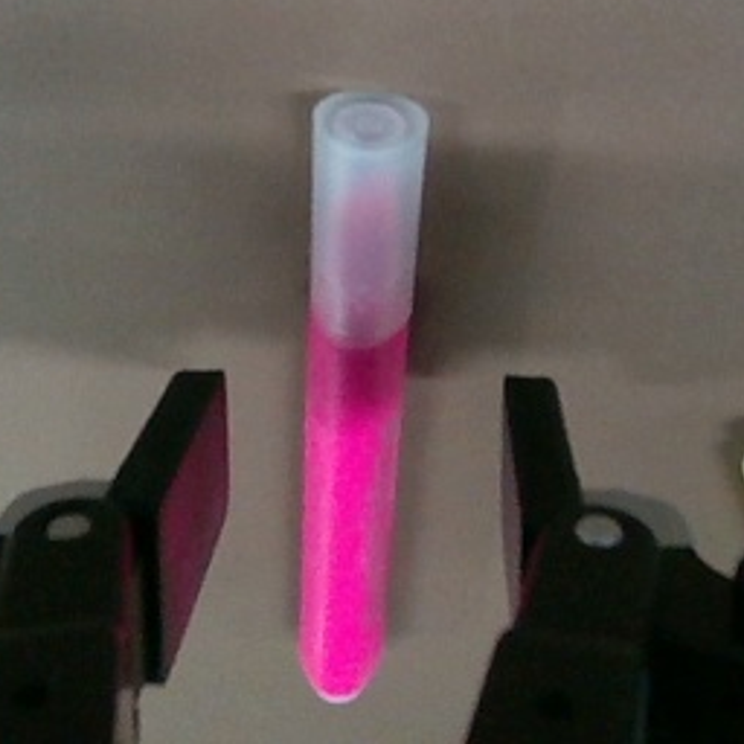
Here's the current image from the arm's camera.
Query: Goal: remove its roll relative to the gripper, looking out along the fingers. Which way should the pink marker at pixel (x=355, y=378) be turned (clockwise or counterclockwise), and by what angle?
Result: Turn it counterclockwise by 6°.
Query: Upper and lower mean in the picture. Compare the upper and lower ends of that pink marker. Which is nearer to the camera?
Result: The upper end.
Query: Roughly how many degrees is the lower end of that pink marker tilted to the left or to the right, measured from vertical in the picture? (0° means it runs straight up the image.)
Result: To the left by 4°.
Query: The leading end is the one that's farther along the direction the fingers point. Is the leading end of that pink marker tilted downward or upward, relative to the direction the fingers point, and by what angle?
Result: Downward by 65°.
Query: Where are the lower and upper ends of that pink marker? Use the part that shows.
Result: (x=333, y=701) and (x=374, y=94)
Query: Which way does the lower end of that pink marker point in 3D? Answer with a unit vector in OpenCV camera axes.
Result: [-0.05, 0.70, 0.71]
